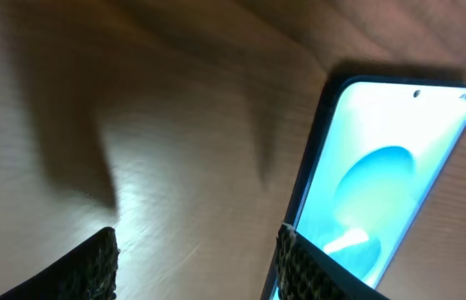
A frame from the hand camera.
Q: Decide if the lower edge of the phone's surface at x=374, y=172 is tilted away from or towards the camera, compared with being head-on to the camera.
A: away from the camera
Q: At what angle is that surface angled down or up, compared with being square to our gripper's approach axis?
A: 0°
